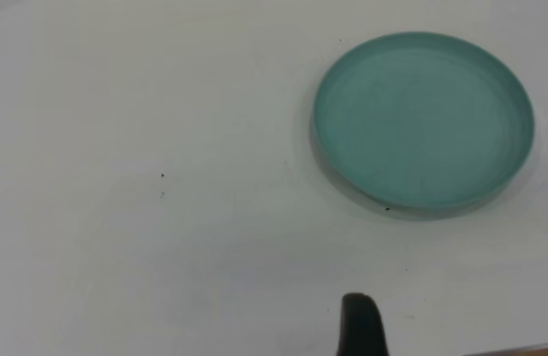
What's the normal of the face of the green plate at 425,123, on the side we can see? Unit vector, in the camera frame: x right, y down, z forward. (-0.07, -0.49, -0.87)
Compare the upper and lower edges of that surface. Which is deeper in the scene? The upper edge
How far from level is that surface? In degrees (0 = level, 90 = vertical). 0 degrees
